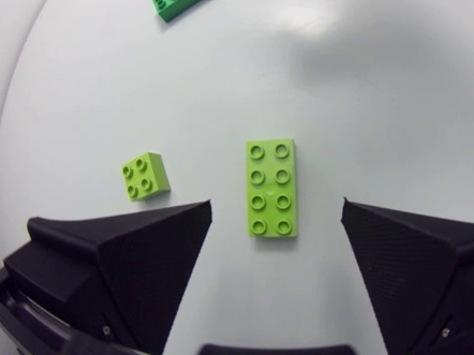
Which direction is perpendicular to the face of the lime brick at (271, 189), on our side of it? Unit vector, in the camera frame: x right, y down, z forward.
x=-0.25, y=-0.03, z=-0.97
